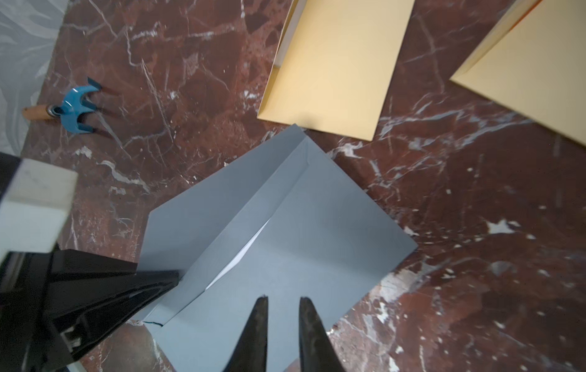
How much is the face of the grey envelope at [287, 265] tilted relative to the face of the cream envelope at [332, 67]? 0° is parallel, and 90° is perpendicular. 5°
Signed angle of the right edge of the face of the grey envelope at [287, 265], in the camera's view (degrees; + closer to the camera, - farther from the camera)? 17
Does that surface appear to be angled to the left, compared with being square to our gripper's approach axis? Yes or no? yes
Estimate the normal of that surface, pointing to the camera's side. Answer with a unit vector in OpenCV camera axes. (-0.25, -0.06, -0.97)
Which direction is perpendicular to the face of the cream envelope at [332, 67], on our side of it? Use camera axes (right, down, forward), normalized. (-0.32, -0.12, -0.94)
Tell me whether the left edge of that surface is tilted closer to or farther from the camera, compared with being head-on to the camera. farther from the camera
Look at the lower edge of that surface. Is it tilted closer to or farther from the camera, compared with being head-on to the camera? closer to the camera
